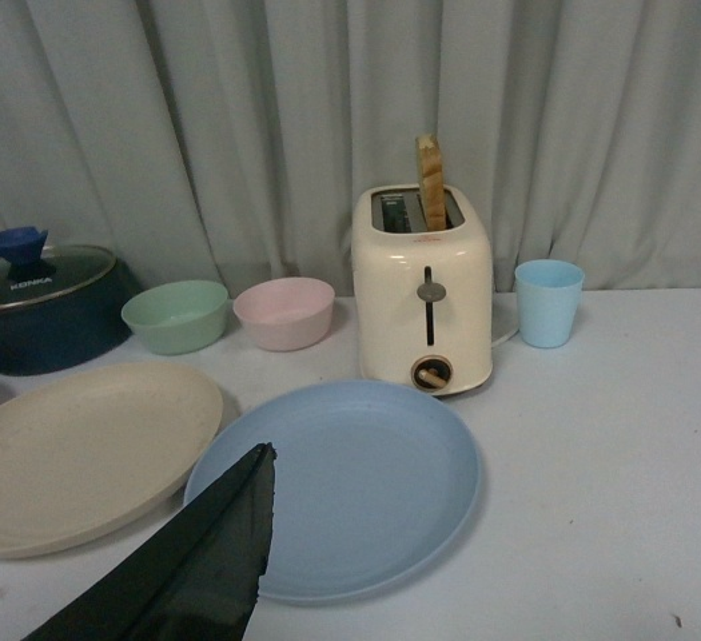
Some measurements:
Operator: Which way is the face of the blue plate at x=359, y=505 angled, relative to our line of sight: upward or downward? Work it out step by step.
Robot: Normal (right, down, forward): (-0.11, -0.87, -0.48)
Result: up
